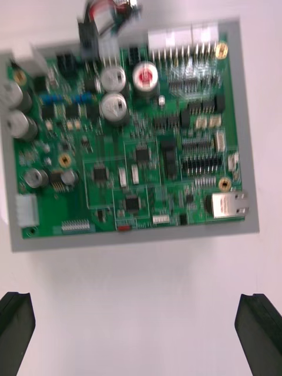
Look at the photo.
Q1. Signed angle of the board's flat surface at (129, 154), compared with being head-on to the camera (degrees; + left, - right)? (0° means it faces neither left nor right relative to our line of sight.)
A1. 6

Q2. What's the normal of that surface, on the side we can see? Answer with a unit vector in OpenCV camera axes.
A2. [-0.05, 0.03, -1.00]

